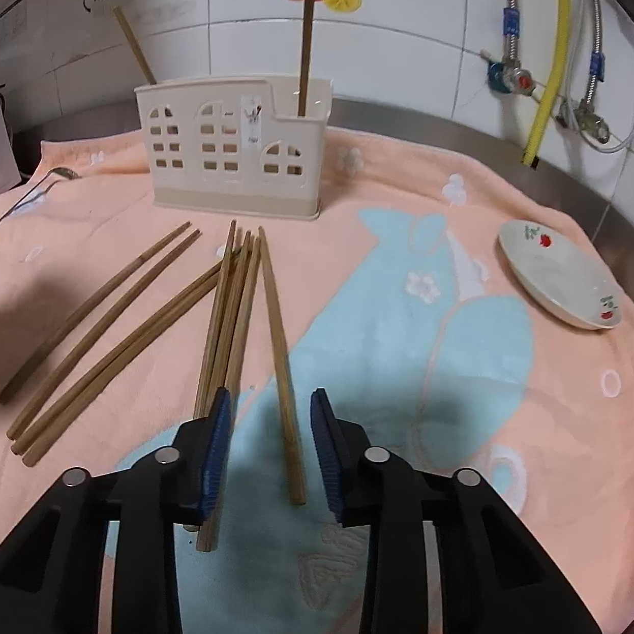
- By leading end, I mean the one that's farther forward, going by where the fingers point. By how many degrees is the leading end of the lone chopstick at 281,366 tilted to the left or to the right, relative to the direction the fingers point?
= 6° left
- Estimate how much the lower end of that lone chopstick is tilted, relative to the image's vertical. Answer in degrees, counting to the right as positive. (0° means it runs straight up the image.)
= 8
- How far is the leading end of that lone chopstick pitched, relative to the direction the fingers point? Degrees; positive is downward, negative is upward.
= -33
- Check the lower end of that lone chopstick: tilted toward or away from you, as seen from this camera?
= toward
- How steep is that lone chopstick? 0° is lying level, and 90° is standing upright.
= 0°
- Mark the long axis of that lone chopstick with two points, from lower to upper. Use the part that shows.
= 300,505 and 261,226
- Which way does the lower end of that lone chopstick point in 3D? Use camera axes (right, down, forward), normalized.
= [0.19, 0.74, -0.65]
